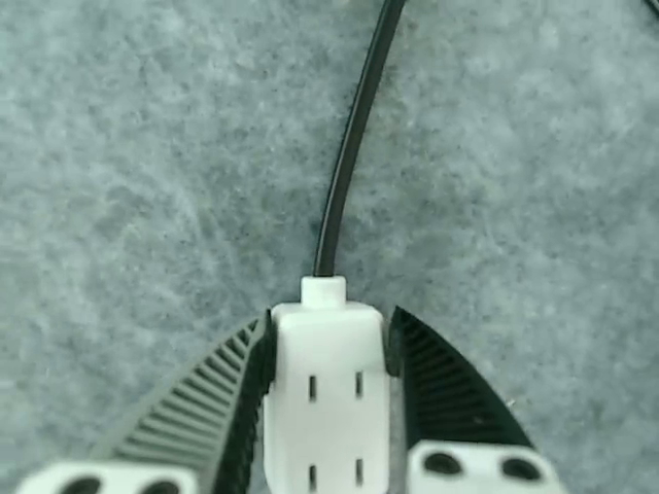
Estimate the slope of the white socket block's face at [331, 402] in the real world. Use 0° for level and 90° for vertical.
6 deg
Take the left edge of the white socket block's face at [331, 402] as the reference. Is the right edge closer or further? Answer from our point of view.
further
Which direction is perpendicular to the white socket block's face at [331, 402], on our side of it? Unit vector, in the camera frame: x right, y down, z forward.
(0.18, 0.05, -0.98)
